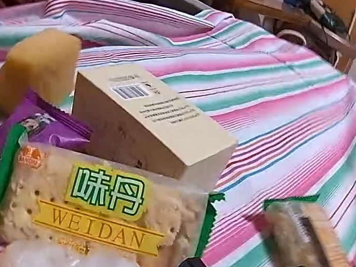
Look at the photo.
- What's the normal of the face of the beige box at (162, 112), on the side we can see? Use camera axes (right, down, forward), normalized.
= [0.34, -0.78, -0.52]
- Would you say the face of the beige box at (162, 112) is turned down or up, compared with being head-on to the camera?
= Up
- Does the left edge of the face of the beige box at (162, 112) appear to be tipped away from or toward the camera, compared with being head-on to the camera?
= Toward the camera
